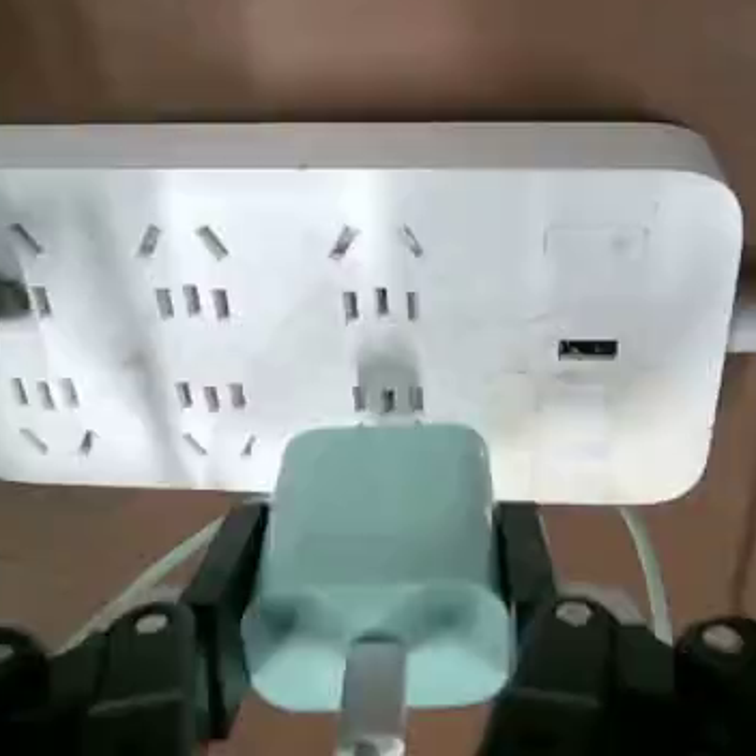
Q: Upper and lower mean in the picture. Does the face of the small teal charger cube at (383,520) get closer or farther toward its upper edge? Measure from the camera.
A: farther
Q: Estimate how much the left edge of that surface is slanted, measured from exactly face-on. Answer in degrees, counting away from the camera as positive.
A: 4
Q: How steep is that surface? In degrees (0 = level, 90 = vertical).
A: 87°
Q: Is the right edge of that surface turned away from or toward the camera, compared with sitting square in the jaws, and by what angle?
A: toward by 1°
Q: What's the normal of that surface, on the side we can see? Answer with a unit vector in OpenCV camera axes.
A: [-0.05, -0.83, -0.56]
